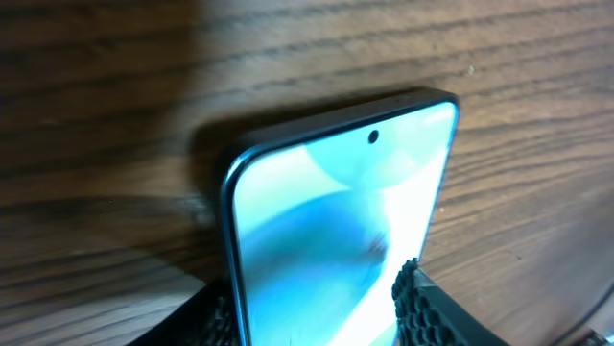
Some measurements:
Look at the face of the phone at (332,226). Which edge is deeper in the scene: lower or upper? Lower
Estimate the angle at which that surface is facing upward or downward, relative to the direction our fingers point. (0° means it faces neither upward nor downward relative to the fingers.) Down by 2°
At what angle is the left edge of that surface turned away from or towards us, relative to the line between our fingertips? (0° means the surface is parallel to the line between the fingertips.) Towards by 29°
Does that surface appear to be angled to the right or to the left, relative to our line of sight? Right
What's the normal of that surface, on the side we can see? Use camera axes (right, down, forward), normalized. (0.48, 0.42, -0.77)
